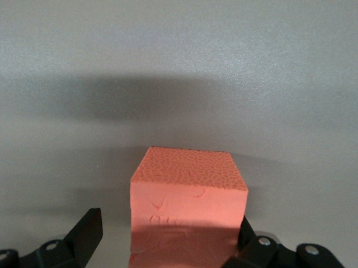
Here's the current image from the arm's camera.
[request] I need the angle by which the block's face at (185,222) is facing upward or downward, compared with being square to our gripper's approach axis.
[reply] 6 degrees down
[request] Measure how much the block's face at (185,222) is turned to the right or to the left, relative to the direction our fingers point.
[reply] 2 degrees left
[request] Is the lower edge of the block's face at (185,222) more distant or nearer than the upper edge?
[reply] more distant
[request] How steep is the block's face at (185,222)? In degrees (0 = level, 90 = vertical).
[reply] 2 degrees
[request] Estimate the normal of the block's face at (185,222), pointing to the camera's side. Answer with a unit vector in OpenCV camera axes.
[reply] x=-0.03, y=0.22, z=-0.97
